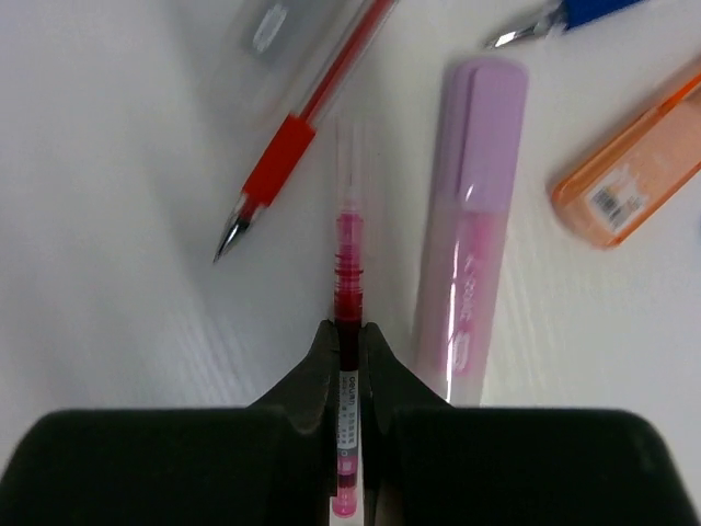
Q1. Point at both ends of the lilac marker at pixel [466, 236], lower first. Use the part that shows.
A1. [445, 402] and [488, 58]

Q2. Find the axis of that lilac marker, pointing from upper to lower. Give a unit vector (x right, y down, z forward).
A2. x=-0.07, y=0.98, z=0.19

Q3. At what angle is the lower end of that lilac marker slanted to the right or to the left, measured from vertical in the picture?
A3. Left by 7°.

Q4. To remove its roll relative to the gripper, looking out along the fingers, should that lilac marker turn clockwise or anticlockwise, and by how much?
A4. Turn it anticlockwise by 5°.

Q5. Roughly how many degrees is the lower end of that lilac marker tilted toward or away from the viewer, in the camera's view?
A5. Away by 7°.

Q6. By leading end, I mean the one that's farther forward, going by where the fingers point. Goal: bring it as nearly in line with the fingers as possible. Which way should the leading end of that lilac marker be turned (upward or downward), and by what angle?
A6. Turn it down by 53°.

